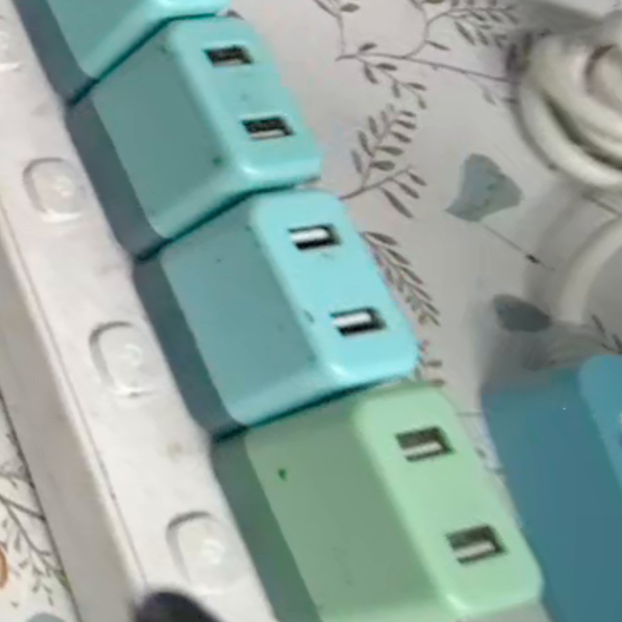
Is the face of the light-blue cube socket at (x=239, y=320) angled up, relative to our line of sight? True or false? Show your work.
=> Normal (right, down, forward): (-0.67, 0.18, -0.72)
Result: False.
